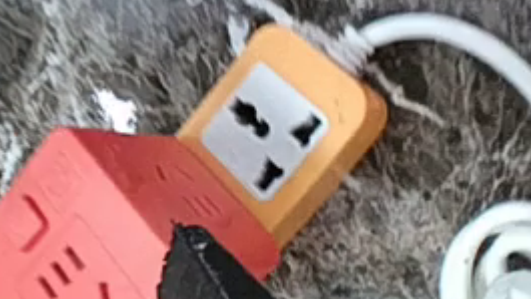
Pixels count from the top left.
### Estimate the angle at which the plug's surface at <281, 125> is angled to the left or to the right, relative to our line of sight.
20° left.

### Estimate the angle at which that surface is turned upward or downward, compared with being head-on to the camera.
4° up.

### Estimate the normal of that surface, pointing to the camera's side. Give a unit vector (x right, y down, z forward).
(-0.36, -0.04, -0.93)

